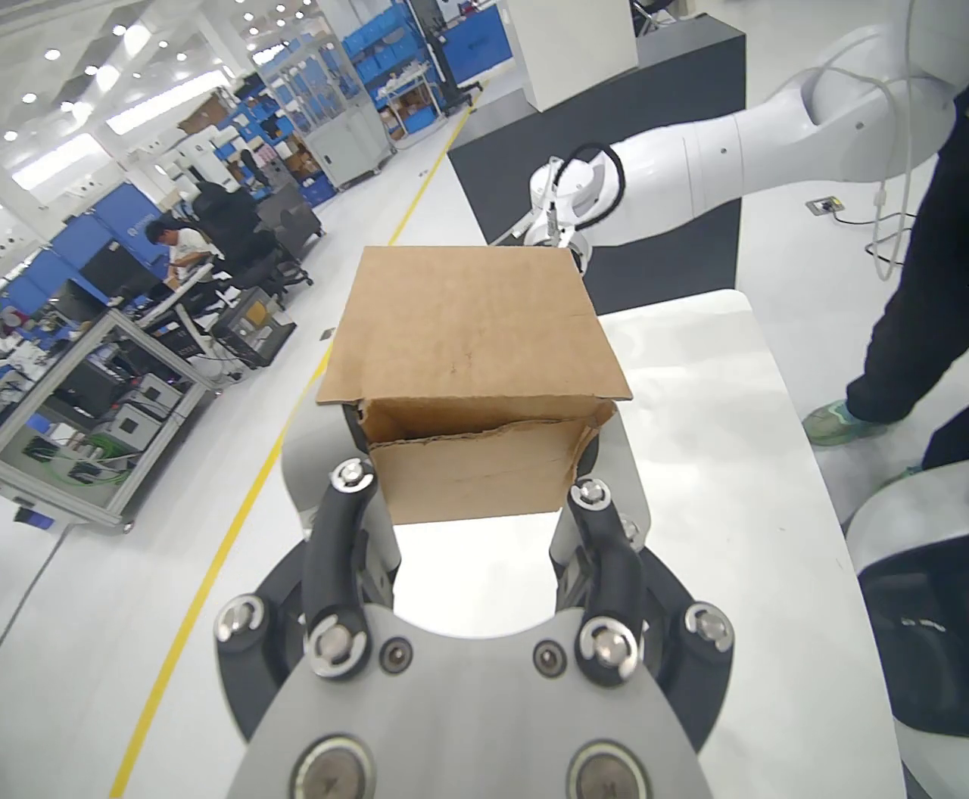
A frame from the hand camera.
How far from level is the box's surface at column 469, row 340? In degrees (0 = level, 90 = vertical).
28 degrees.
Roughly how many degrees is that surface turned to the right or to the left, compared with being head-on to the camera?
Right by 3 degrees.
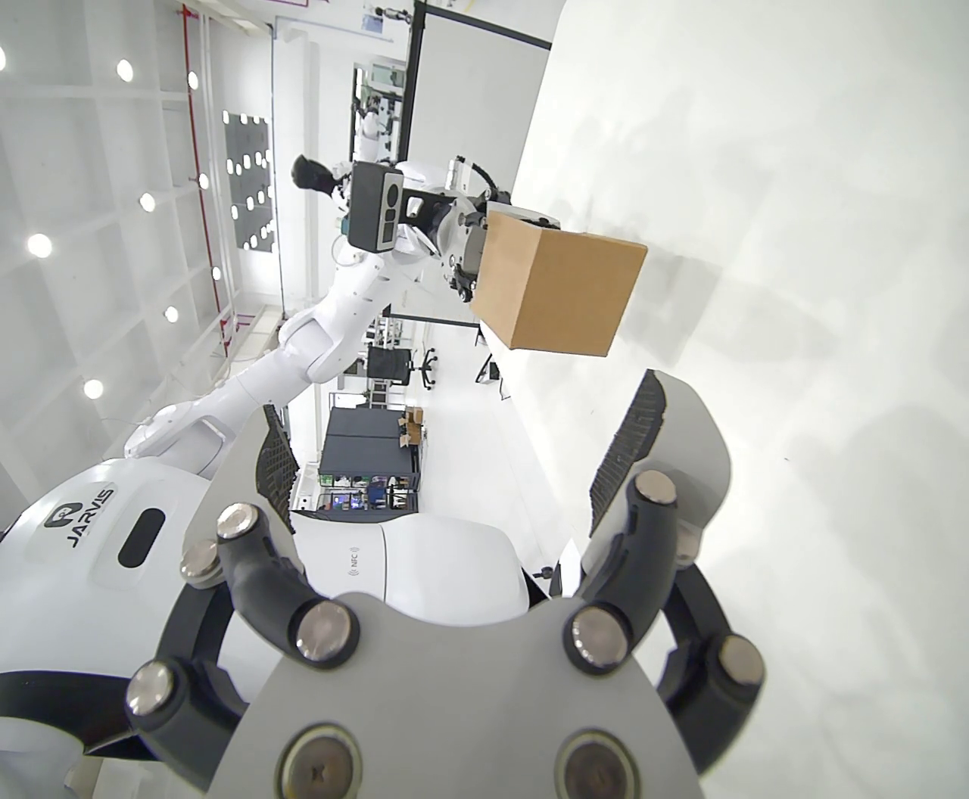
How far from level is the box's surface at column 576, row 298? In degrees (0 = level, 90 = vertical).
88 degrees.
